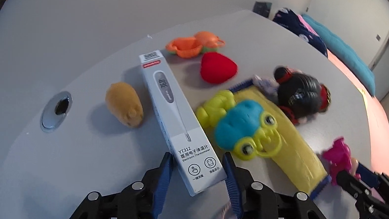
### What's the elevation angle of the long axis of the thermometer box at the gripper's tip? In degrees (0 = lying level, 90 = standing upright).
1°

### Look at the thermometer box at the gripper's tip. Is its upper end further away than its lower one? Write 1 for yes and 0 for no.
1

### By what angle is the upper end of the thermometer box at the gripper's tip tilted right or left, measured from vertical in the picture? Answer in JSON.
{"direction": "left", "degrees": 24}

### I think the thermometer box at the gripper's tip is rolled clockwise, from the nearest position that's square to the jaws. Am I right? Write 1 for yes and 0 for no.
0

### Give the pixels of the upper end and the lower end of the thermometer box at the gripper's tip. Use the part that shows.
(149, 51) and (209, 188)

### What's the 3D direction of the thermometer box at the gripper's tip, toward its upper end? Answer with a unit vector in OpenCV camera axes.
x=-0.40, y=-0.77, z=0.50

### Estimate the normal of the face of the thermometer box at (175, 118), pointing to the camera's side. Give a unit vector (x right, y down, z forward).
x=0.03, y=-0.56, z=-0.83

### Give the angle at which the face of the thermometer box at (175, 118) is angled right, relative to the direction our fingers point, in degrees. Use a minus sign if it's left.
3

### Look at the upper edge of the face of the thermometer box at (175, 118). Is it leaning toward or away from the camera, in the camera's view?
Away

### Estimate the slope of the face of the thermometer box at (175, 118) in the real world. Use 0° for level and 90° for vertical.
3°

